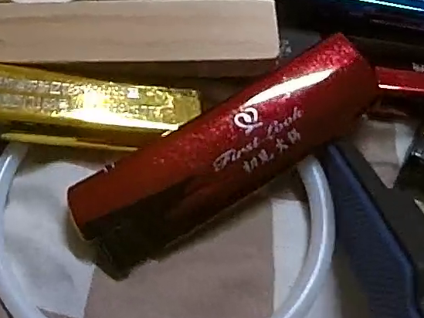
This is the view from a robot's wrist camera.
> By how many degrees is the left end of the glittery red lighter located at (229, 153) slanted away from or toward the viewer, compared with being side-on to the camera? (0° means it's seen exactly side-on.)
12° toward
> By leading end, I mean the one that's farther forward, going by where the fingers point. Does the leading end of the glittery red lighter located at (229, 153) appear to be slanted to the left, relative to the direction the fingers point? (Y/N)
N
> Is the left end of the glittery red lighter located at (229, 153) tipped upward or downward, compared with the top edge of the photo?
down
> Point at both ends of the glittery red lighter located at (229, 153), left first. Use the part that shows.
(85, 241) and (365, 55)
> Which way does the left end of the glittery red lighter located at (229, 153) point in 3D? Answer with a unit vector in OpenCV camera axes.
x=-0.83, y=0.54, z=-0.15
